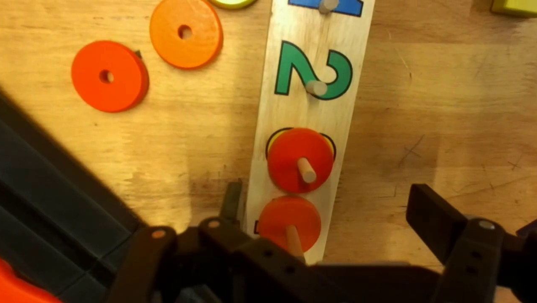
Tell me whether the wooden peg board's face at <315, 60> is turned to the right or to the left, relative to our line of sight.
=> To the right.
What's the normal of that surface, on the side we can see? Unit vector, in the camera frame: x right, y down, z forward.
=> (0.09, 0.26, -0.96)
